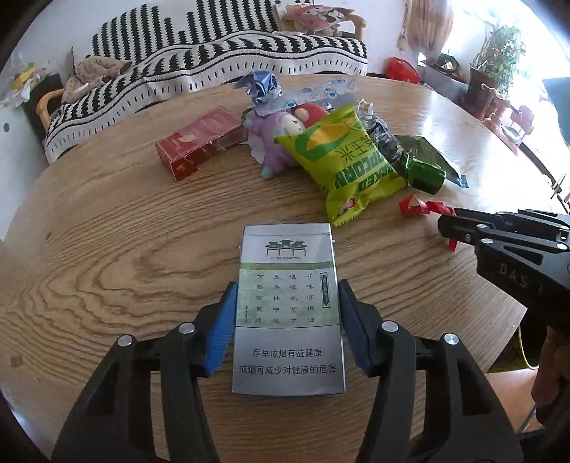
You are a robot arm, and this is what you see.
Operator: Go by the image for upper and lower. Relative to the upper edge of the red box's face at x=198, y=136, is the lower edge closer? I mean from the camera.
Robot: Yep.
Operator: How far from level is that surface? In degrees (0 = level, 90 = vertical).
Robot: 5 degrees.
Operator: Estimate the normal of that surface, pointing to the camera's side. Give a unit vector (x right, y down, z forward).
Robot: (-0.01, -0.49, -0.87)
